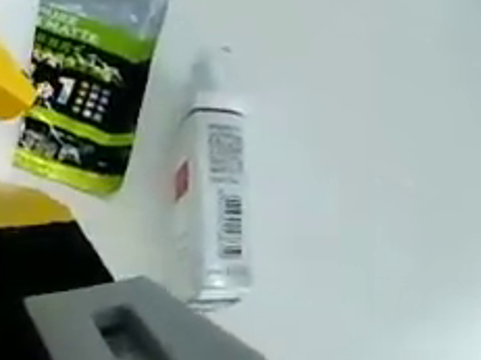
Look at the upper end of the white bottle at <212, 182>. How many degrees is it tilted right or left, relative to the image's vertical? right by 1 degree
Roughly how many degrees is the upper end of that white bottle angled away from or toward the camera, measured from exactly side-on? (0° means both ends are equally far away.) away by 27 degrees
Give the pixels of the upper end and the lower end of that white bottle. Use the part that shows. <207, 56> and <203, 308>
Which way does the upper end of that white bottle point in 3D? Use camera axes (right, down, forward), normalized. x=-0.08, y=-0.90, z=0.42
